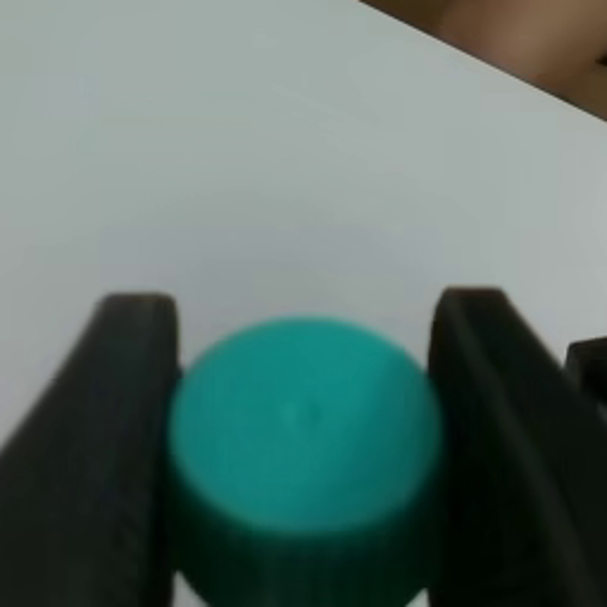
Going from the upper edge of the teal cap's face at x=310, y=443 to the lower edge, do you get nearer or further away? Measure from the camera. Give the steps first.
Normal (right, down, forward): x=0.11, y=-0.79, z=-0.60
Result: Nearer.
